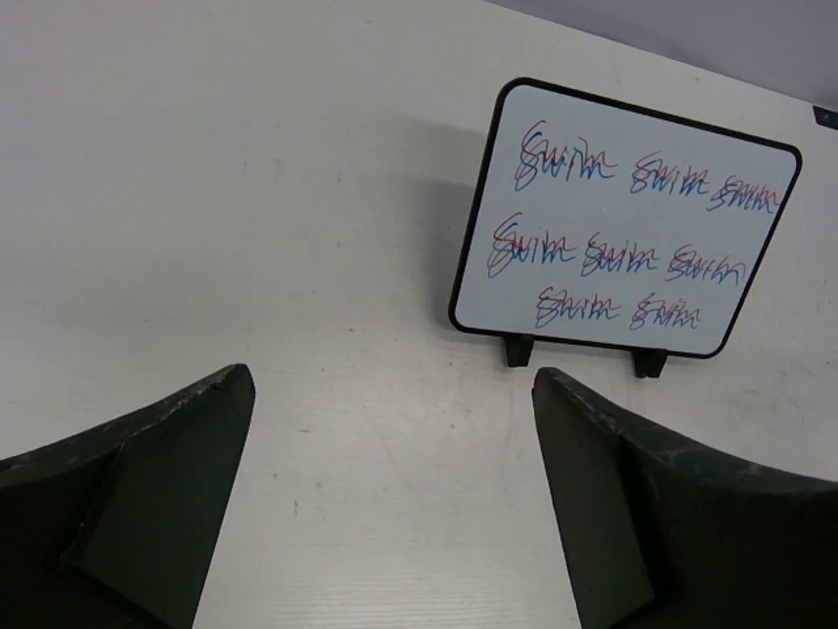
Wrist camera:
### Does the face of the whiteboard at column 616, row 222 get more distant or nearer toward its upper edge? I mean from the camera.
Nearer

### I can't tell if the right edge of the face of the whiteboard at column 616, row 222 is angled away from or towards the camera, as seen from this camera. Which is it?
Away from the camera

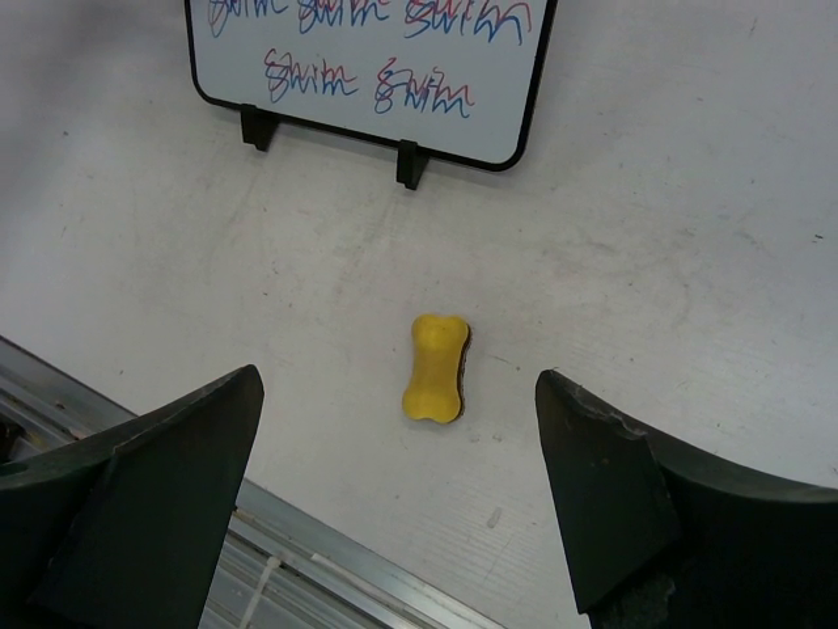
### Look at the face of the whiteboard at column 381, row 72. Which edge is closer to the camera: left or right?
The right edge

